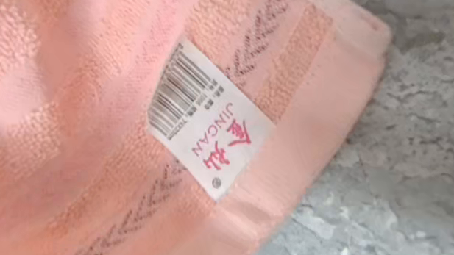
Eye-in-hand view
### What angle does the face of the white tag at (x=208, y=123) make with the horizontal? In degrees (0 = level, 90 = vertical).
8 deg

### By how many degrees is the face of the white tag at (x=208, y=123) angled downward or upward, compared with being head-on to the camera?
11 deg down

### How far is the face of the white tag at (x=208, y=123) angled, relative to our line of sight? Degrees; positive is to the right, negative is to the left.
-16

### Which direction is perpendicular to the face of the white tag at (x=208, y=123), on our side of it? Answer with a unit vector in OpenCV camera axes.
x=-0.23, y=0.19, z=-0.95

